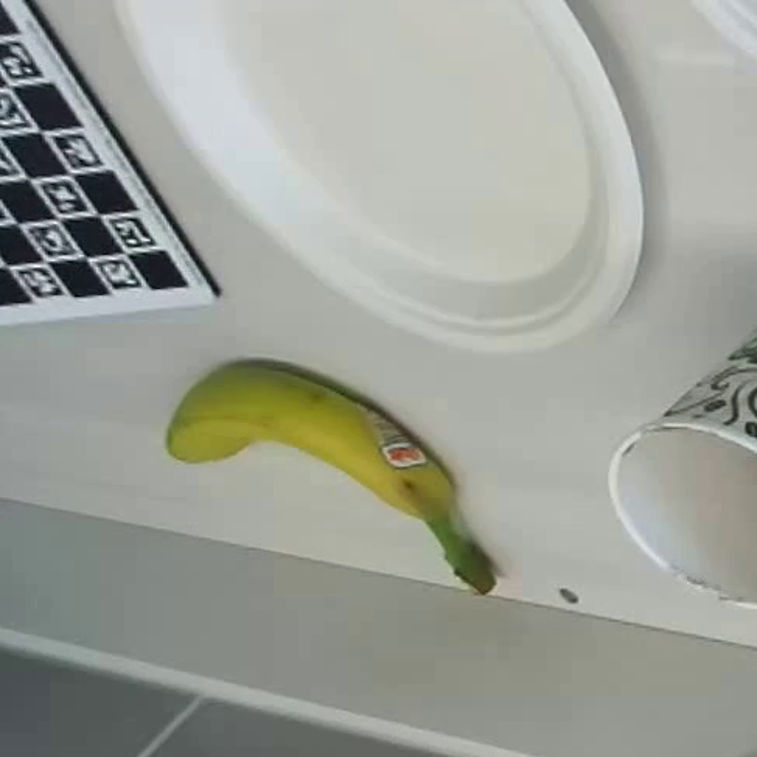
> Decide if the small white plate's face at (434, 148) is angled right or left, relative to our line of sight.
Left
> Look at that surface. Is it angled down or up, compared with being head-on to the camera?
Down
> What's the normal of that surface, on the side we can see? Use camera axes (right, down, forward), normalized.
x=-0.61, y=0.57, z=-0.56
